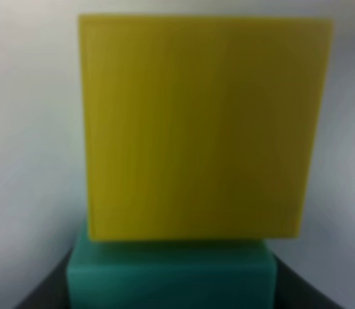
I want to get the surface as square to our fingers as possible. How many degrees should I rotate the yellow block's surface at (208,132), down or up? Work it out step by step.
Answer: Normal (right, down, forward): [0.12, 0.39, -0.91]
Fingers: [-0.10, -0.38, 0.92]
Result: 0 degrees.
